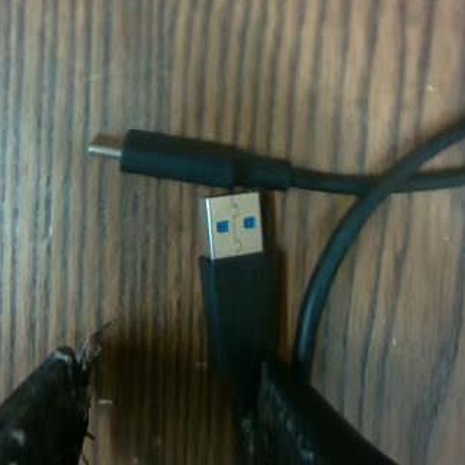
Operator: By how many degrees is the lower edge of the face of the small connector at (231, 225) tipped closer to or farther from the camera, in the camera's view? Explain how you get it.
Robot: Normal (right, down, forward): x=0.20, y=0.11, z=-0.97
Result: 6 deg farther
